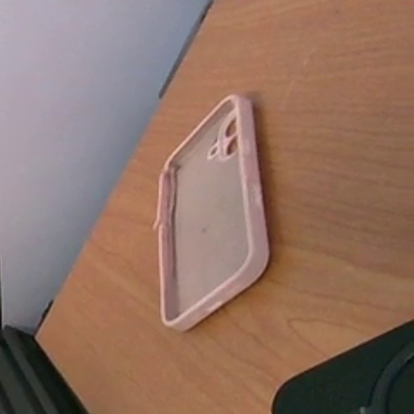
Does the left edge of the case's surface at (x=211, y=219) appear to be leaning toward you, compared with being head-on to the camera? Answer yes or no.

no

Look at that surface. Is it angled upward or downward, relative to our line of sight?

up

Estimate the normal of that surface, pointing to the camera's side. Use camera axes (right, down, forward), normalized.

x=-0.80, y=-0.38, z=-0.46

